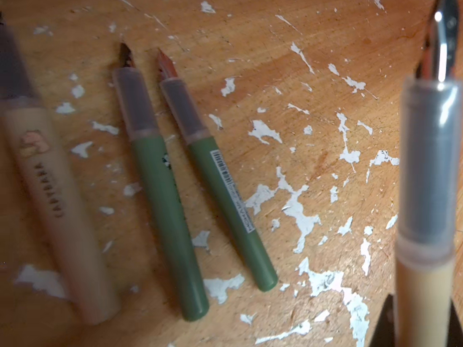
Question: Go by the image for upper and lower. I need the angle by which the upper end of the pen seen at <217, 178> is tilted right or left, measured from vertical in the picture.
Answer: Left by 26°.

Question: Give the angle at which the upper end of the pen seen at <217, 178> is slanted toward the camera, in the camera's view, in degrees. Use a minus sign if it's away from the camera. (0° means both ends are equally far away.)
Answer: -6

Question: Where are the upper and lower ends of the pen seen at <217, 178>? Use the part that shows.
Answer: <155, 51> and <272, 288>

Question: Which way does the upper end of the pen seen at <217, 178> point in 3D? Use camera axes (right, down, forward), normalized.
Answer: x=-0.42, y=-0.91, z=0.08

